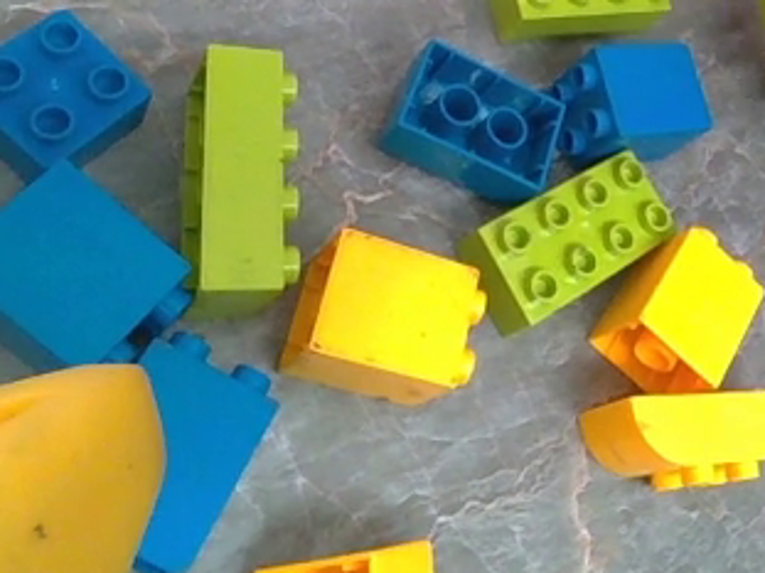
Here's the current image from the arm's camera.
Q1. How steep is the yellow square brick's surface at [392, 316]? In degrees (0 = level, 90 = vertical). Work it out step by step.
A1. Normal (right, down, forward): (0.31, -0.22, -0.93)
Up: (0.31, -0.23, -0.92)
Result: 1°

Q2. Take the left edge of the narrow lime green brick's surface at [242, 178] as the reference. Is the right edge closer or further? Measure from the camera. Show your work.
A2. Normal (right, down, forward): (0.32, -0.23, -0.92)
Result: further

